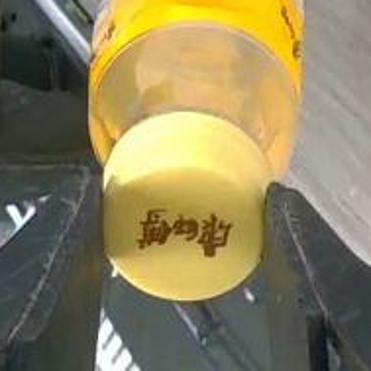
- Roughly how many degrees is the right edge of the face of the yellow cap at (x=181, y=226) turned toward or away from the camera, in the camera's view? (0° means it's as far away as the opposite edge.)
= 0 degrees.
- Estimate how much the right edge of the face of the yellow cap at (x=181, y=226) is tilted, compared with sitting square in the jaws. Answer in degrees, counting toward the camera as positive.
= -1
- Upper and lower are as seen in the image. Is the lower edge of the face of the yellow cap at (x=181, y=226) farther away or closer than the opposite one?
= Farther away.
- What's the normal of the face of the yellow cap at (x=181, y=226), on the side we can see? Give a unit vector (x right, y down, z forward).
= [0.00, 0.47, -0.88]
